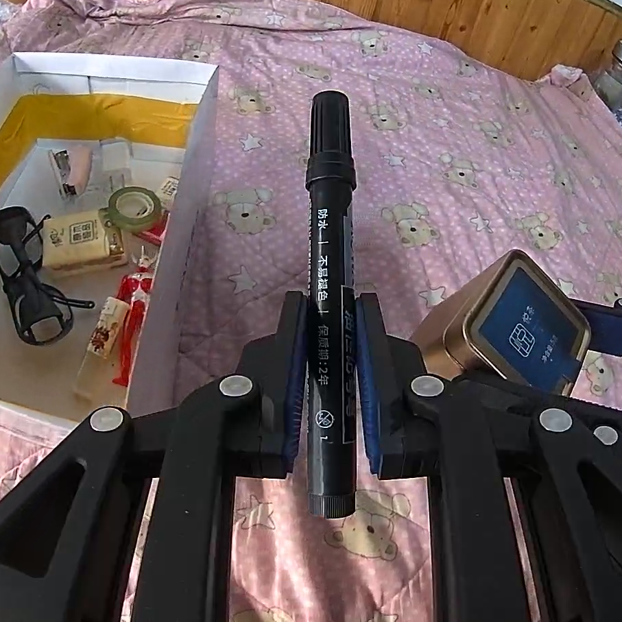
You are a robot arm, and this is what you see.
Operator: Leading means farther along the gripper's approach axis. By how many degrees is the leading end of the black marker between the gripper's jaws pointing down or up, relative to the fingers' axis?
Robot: 52 deg up
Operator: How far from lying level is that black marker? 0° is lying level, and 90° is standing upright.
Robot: 20 deg
